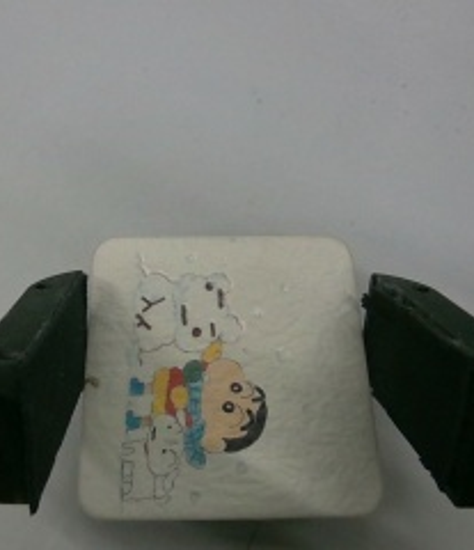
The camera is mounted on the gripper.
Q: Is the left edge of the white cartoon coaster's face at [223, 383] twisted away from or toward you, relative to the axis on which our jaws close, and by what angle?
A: away from me by 2°
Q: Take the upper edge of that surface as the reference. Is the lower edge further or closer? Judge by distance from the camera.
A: closer
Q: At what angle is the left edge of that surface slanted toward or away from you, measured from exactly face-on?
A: toward me by 3°
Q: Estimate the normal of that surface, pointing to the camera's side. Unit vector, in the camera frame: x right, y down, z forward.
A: x=0.08, y=-0.35, z=-0.93
